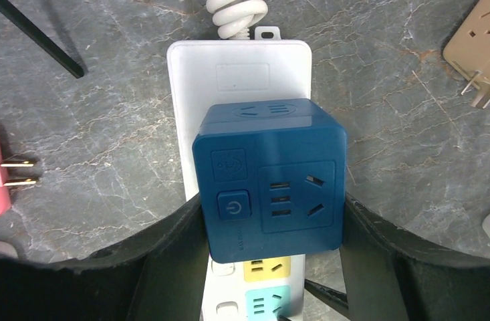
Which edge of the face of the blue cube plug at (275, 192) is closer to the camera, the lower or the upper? Upper.
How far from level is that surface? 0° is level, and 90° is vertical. 3°.
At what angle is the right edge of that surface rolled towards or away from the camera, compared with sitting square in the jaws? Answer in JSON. {"direction": "away", "degrees": 7}
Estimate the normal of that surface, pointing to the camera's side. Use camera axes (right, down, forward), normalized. [0.02, 0.35, -0.94]
